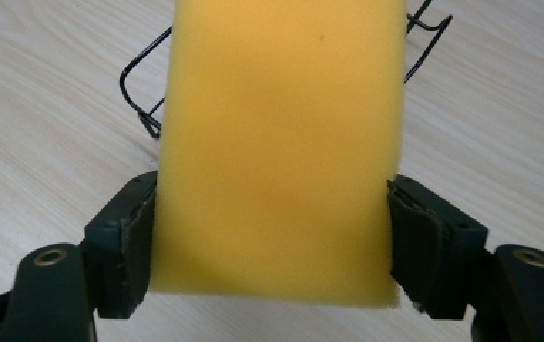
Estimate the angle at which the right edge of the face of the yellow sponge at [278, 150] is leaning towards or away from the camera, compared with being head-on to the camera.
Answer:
away by 8 deg
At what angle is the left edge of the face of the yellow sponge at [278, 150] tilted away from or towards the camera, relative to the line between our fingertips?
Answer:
0 deg
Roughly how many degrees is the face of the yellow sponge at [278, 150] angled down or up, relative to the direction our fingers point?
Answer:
up by 21 deg
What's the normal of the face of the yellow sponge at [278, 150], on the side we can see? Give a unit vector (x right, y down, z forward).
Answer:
[0.11, -0.05, -0.99]
